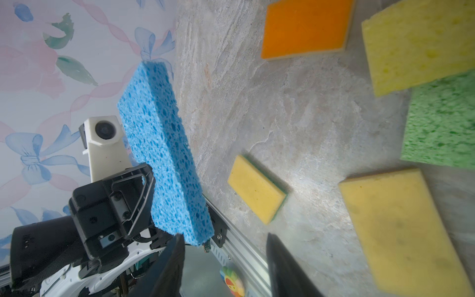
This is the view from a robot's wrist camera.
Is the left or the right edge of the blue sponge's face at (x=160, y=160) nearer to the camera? Right.
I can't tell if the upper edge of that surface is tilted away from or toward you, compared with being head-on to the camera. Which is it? Toward.
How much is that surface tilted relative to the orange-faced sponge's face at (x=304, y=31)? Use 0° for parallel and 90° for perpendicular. 8 deg.
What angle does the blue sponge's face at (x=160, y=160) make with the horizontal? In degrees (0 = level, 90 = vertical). 11 deg.
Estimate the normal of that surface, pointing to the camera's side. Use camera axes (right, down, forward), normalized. x=-0.62, y=0.26, z=-0.74
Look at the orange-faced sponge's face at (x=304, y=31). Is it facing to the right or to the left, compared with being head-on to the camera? Left.
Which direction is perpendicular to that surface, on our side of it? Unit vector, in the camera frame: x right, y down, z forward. x=-0.71, y=0.16, z=-0.69
